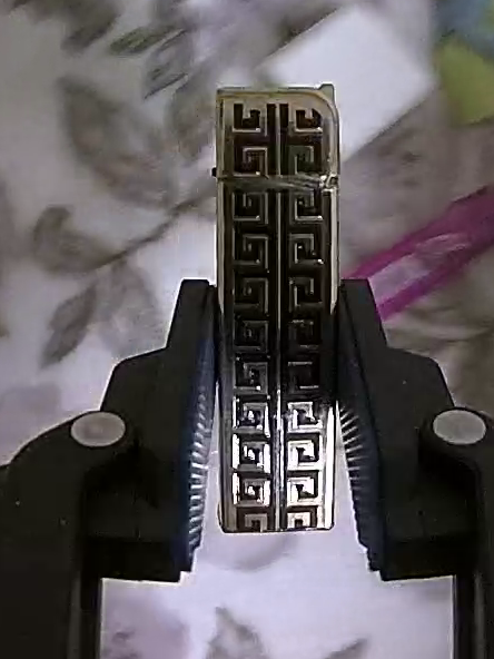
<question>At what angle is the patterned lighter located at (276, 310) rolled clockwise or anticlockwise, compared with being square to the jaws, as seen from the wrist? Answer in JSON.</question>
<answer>{"direction": "anticlockwise", "degrees": 1}</answer>
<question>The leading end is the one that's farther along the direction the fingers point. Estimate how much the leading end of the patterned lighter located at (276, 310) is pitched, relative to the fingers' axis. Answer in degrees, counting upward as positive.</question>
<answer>73</answer>
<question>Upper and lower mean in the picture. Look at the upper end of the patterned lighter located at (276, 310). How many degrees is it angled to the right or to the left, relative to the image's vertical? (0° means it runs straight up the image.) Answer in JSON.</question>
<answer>{"direction": "none", "degrees": 0}</answer>
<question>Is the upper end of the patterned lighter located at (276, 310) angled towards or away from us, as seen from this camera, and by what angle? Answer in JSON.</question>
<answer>{"direction": "towards", "degrees": 15}</answer>
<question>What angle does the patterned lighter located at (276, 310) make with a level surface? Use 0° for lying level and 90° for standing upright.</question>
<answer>19°.</answer>
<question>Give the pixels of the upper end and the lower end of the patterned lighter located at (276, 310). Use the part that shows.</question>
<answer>(275, 88) and (275, 531)</answer>
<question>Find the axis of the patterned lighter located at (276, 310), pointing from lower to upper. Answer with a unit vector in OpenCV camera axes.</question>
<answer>x=-0.01, y=-0.97, z=-0.26</answer>
